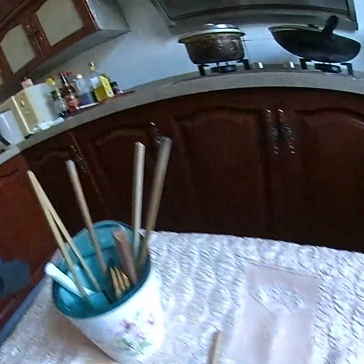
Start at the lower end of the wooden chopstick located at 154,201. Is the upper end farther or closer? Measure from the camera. closer
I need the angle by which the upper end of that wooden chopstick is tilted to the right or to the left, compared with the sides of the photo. 12° right
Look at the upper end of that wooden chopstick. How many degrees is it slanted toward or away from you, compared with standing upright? 6° toward
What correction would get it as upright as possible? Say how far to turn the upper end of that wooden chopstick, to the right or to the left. turn it 26° left
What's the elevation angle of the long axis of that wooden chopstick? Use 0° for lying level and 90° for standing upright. 64°
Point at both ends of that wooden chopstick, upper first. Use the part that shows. 167,137 and 141,266
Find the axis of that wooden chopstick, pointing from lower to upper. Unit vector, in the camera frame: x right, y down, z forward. x=0.23, y=-0.91, z=-0.34
